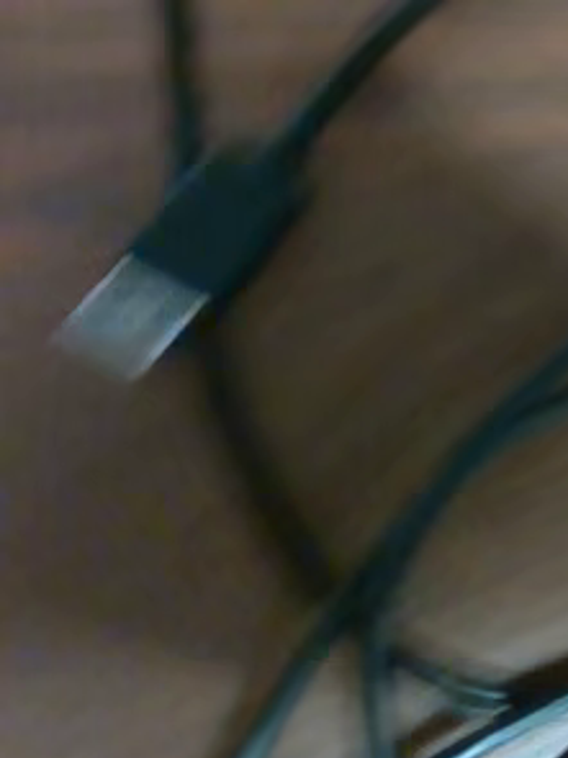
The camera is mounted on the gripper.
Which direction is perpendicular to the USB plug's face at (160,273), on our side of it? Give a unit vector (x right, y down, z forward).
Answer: (-0.28, -0.11, -0.95)
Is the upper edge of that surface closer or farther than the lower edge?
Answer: Farther.
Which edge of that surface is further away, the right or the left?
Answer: Left.
